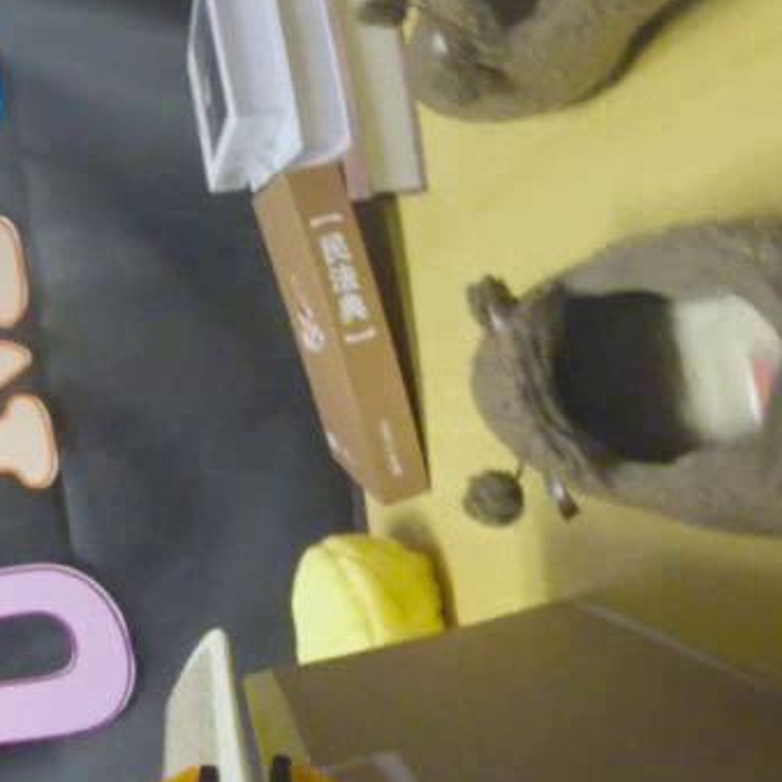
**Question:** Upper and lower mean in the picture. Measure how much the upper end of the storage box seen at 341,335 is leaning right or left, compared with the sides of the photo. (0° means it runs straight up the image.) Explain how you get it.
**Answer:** Ends: upper 290,170; lower 387,502
Result: 16 degrees left

